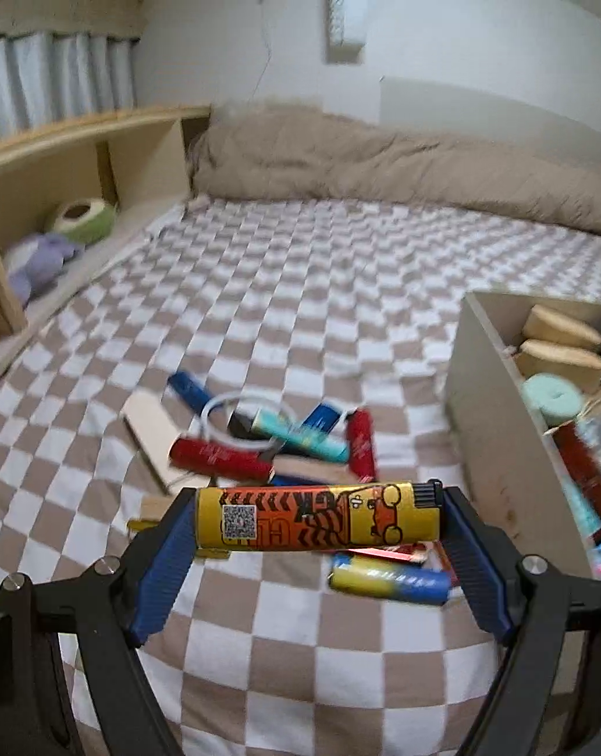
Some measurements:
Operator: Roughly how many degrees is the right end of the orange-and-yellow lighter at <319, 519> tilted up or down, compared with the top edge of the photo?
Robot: up by 1°
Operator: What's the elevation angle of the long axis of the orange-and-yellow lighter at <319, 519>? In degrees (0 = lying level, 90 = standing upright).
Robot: 2°
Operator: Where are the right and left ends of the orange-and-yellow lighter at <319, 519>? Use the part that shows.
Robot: <443, 511> and <195, 517>
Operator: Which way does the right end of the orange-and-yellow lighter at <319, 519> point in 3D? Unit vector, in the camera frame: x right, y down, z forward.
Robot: (1.00, -0.02, -0.02)
